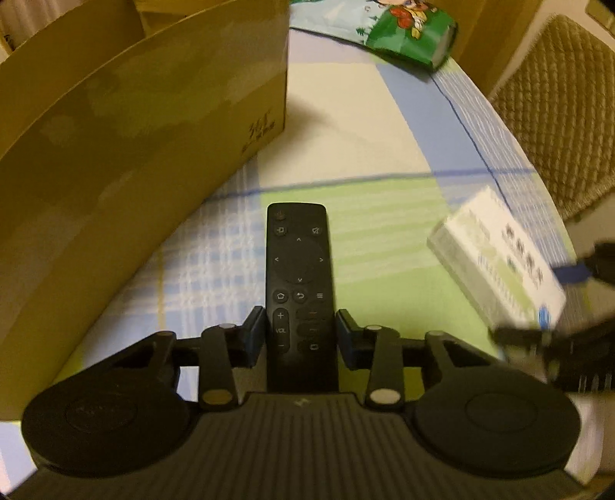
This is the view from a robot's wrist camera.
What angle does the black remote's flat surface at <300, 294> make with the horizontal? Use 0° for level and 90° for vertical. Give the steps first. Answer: Normal (right, down, forward): x=0.08, y=-0.41, z=-0.91
Up: x=0.08, y=-0.38, z=-0.92
Result: 2°
